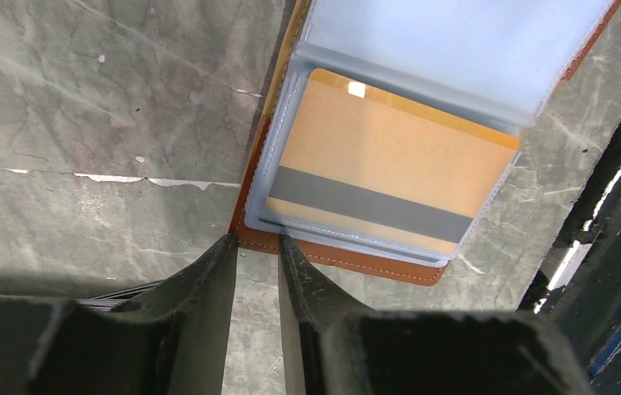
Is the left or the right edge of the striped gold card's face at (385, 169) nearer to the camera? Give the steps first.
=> Normal (right, down, forward): x=0.18, y=0.44, z=-0.88
Result: the left edge
